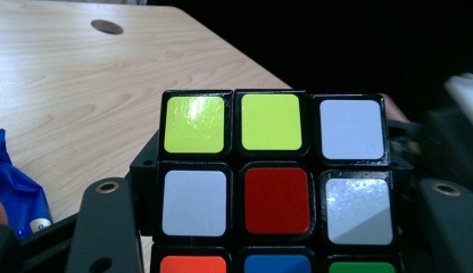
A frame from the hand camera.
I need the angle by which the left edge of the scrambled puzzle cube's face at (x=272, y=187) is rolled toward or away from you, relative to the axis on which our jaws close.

Away by 4°.

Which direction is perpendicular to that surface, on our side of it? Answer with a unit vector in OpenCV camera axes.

(-0.05, -0.15, -0.99)

